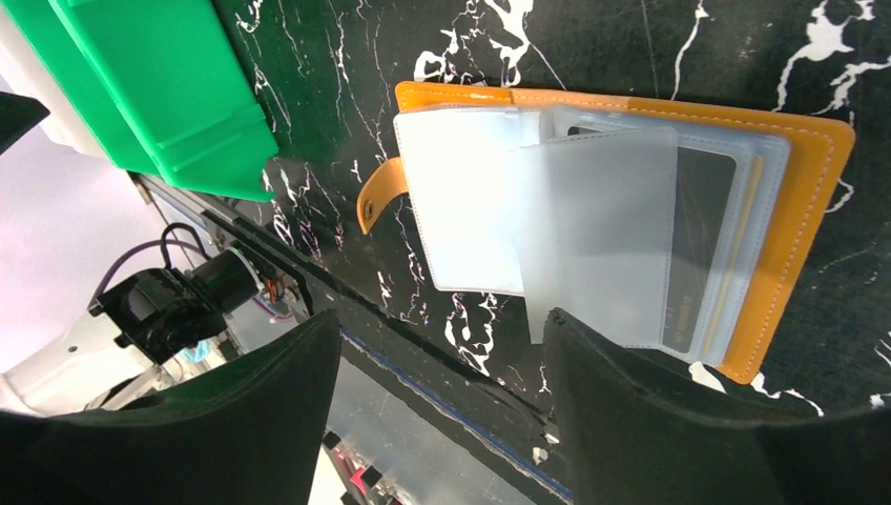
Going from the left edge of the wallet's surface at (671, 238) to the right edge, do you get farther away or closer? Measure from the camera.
Closer
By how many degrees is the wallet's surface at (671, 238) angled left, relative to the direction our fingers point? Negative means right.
34
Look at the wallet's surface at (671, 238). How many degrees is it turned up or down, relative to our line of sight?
36° down
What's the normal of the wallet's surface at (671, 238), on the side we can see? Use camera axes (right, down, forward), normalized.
(-0.54, 0.59, -0.60)
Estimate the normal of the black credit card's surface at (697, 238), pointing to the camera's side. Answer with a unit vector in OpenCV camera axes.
(-0.67, 0.55, -0.50)
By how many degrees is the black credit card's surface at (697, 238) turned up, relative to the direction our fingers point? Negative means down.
2
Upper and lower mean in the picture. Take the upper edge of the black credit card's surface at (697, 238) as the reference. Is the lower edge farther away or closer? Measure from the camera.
Farther away
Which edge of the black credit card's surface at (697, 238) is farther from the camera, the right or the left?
Left
